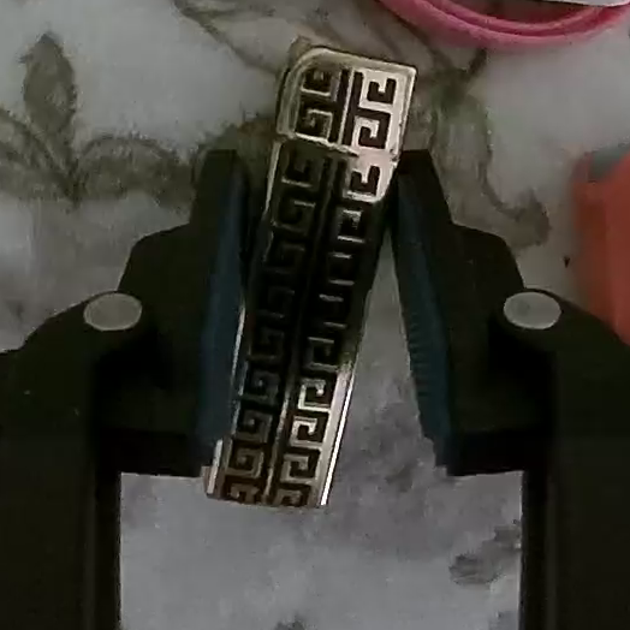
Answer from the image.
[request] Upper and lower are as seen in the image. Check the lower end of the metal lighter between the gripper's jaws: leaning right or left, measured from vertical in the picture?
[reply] Left.
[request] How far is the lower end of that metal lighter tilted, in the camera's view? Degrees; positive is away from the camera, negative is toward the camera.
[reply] 17
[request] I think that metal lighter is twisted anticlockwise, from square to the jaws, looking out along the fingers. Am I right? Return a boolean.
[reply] False
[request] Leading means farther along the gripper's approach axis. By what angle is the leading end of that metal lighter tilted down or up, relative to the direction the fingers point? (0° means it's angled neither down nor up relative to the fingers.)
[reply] Up by 68 degrees.
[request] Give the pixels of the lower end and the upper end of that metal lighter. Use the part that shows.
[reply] (268, 509) and (349, 50)
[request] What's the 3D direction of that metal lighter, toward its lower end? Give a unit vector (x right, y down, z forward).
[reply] x=-0.16, y=0.94, z=0.31
